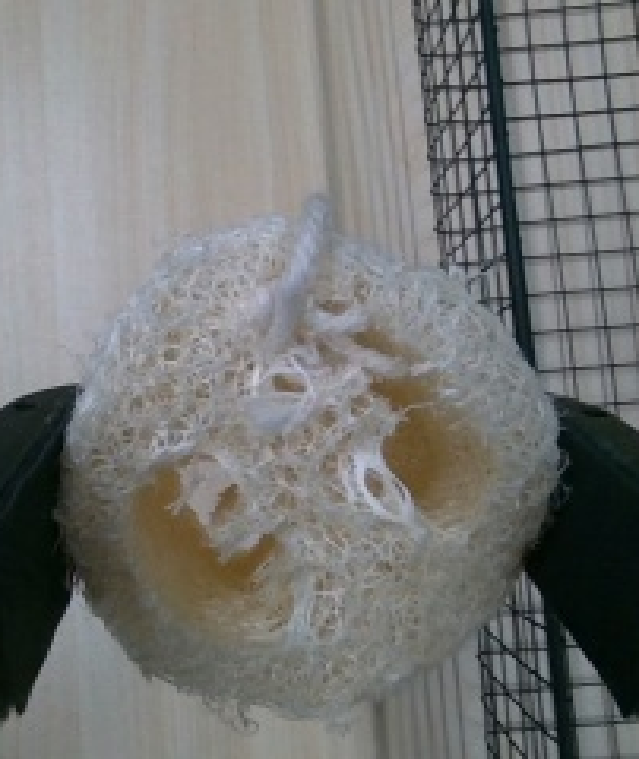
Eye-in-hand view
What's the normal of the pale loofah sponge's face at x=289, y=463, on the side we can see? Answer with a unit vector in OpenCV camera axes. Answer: (0.11, 0.16, -0.98)
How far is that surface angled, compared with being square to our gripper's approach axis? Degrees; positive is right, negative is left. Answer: -1
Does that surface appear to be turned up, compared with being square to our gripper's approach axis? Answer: yep
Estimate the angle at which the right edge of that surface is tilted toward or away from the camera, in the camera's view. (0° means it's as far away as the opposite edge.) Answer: 4 degrees away
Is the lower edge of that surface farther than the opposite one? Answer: yep
